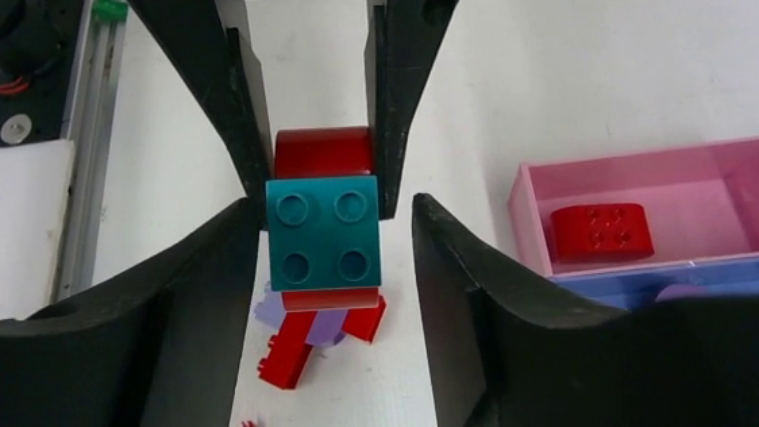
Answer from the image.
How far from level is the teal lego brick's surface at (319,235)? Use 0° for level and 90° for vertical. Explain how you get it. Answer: Normal (right, down, forward): [0.06, 0.07, -1.00]
Up: [-0.08, -0.31, -0.95]
Result: 24°
